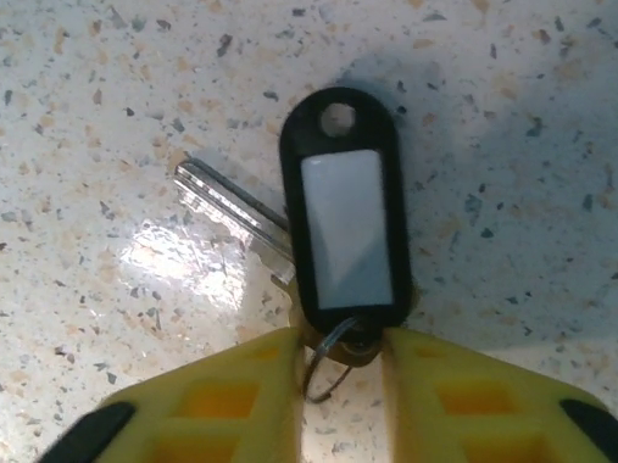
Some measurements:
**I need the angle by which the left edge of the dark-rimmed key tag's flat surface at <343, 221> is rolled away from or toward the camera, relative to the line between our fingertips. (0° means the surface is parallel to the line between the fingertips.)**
Away by 3 degrees.

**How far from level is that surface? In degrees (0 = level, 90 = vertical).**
3 degrees.

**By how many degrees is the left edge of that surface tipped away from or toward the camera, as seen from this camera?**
Away by 3 degrees.

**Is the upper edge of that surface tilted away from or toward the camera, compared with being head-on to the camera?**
Toward.

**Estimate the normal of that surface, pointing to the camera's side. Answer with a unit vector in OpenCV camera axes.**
[-0.12, 0.25, -0.96]

